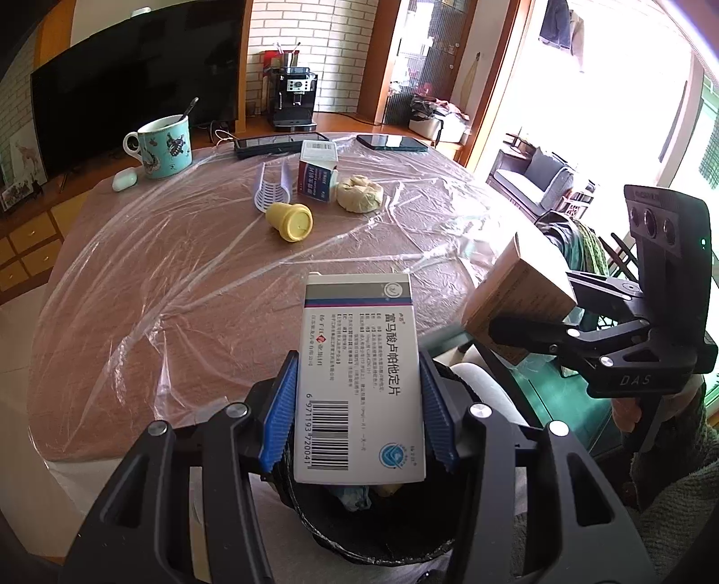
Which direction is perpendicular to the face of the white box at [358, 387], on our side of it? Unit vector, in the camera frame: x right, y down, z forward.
[-0.01, -0.52, -0.85]

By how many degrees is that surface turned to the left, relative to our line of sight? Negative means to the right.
1

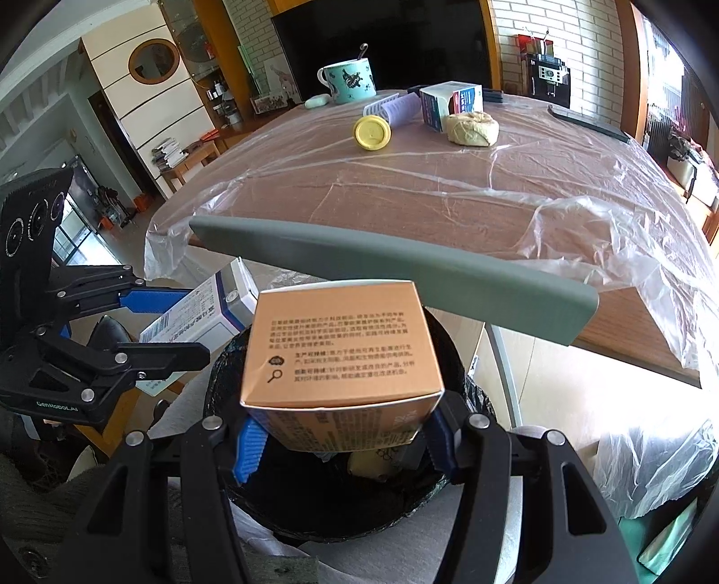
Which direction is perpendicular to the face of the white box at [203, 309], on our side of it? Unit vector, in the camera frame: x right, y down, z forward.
[-0.31, -0.67, -0.68]

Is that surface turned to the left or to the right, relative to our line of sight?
to the left

